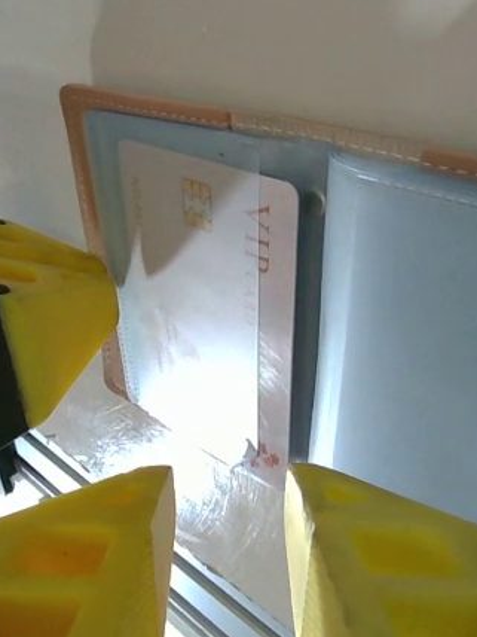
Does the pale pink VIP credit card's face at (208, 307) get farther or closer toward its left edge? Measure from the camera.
farther
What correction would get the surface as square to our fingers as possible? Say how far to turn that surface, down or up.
turn it 4 deg up
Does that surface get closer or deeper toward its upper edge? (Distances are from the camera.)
closer
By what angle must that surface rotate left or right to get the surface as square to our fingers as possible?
turn it 42 deg right
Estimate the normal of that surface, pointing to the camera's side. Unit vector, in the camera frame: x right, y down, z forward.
x=-0.66, y=0.41, z=-0.62
